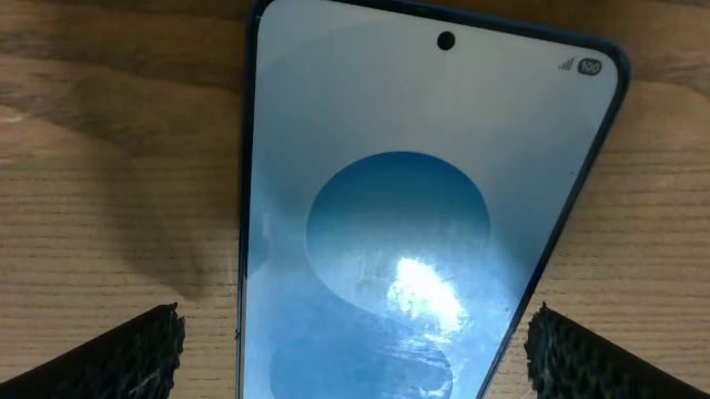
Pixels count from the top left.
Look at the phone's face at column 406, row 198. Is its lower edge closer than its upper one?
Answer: no
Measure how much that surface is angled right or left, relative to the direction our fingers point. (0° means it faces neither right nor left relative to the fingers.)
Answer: left by 1 degree
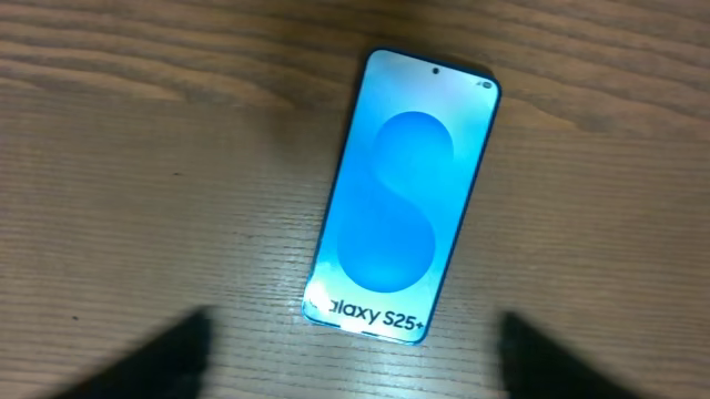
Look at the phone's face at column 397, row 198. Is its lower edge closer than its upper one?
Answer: no
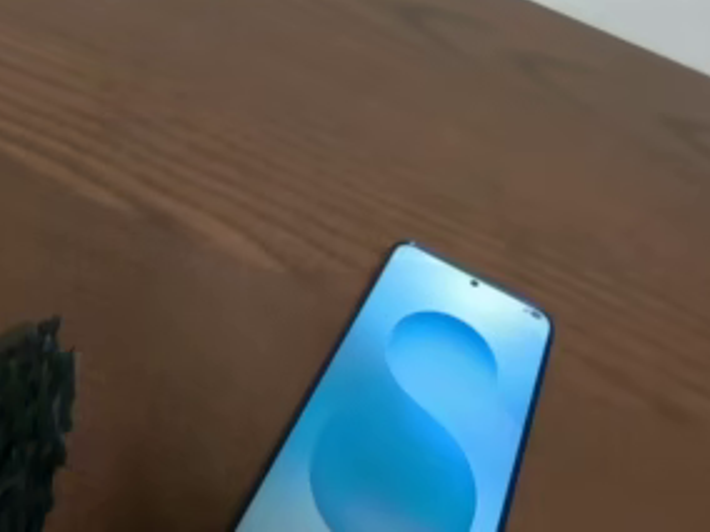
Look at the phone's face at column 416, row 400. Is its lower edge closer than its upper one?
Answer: yes
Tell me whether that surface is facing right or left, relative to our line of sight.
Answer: right
